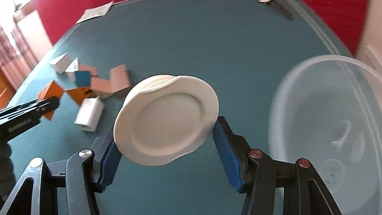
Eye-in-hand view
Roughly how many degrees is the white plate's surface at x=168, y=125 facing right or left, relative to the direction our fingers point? Right by 19°.
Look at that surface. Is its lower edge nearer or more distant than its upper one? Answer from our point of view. More distant.
